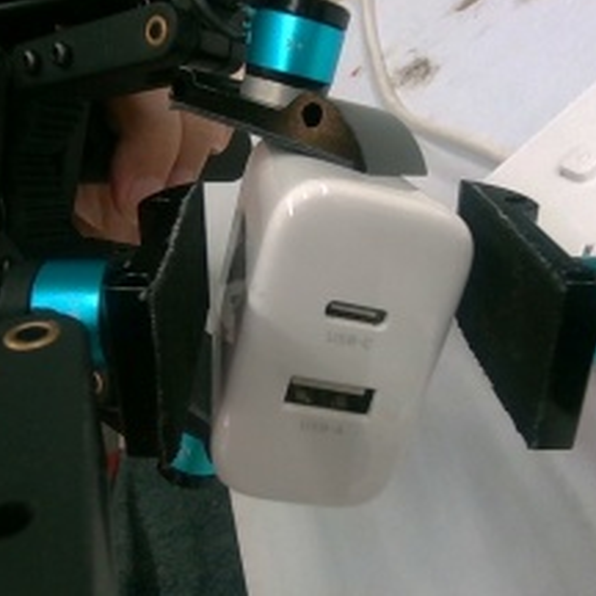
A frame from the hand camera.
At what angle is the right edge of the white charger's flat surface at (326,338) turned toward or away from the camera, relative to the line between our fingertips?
4 degrees away.
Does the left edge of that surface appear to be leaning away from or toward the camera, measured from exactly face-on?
Toward.
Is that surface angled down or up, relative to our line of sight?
Down.
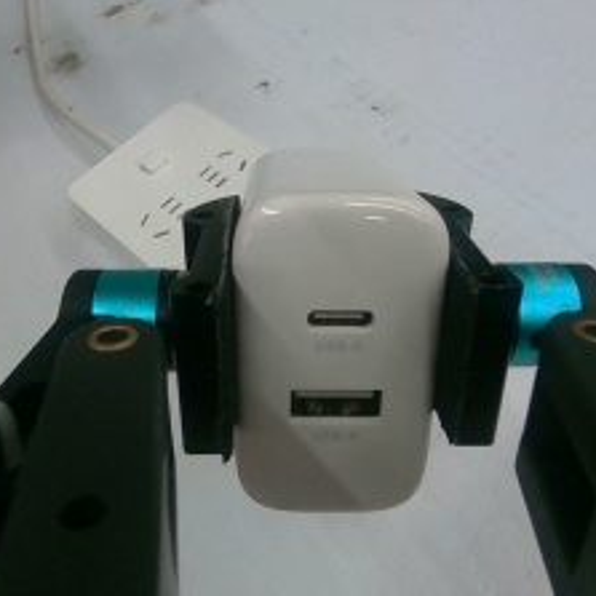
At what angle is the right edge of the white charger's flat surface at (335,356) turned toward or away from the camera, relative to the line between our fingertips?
2 degrees toward.
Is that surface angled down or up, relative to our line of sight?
Down.
